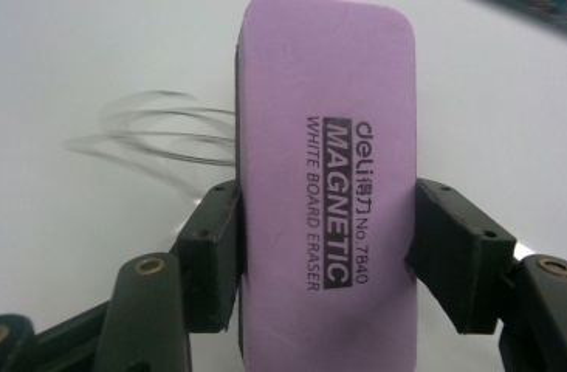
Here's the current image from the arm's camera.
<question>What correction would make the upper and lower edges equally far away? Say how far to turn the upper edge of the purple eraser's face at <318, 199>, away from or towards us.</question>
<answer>Turn it away from us by 5°.</answer>
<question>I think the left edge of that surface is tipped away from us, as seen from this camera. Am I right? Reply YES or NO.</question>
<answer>NO</answer>
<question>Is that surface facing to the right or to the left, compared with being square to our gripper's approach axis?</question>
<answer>To the right.</answer>
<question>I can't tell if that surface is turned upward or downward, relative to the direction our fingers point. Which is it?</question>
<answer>Upward.</answer>
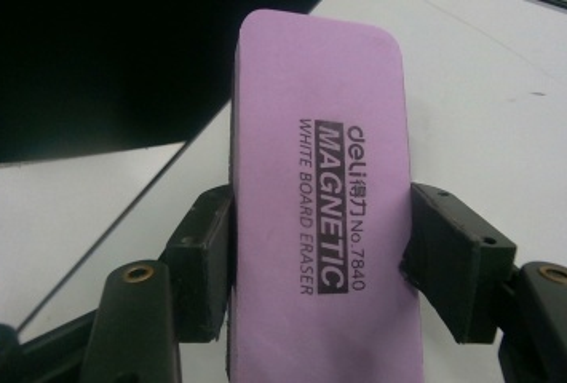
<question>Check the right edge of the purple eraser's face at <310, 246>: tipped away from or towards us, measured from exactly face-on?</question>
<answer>Away from us.</answer>
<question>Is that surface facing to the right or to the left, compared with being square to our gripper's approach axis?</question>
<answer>To the right.</answer>
